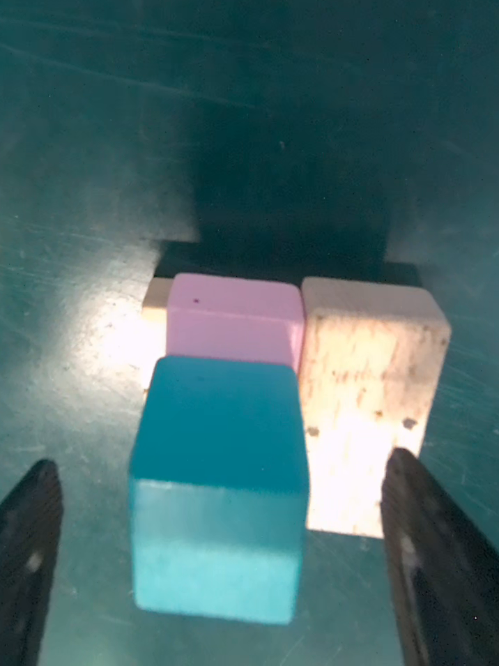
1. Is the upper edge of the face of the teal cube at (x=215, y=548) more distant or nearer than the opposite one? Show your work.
Normal (right, down, forward): (0.02, 0.53, -0.85)
Result: Nearer
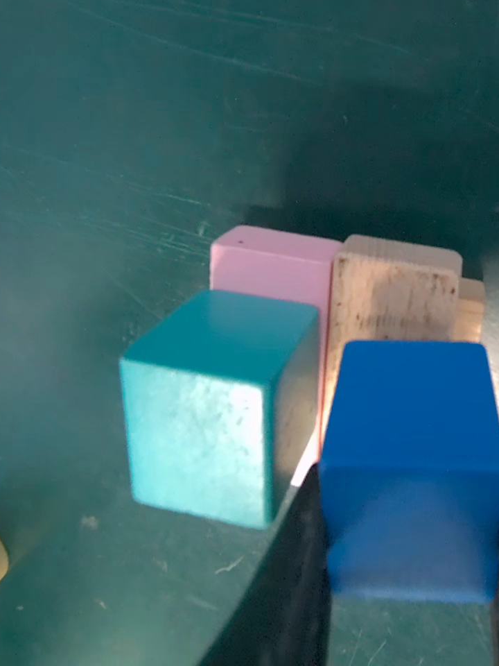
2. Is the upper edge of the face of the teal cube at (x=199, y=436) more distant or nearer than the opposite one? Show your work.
Normal (right, down, forward): (-0.40, 0.43, -0.81)
Result: Nearer
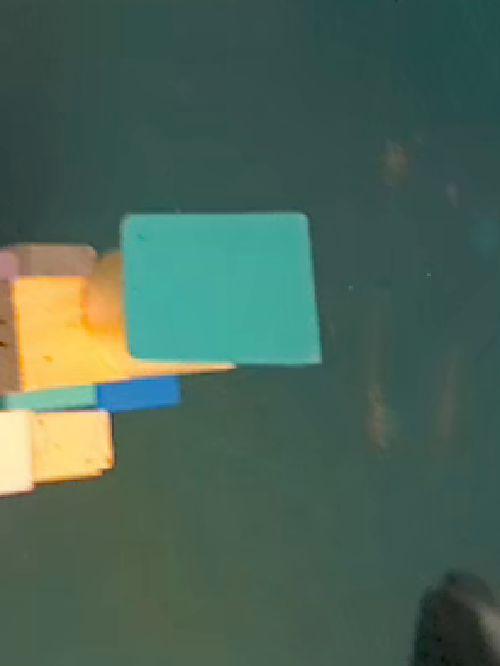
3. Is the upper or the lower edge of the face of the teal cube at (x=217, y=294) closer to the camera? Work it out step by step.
Normal (right, down, forward): (0.39, -0.12, -0.91)
Result: The lower edge
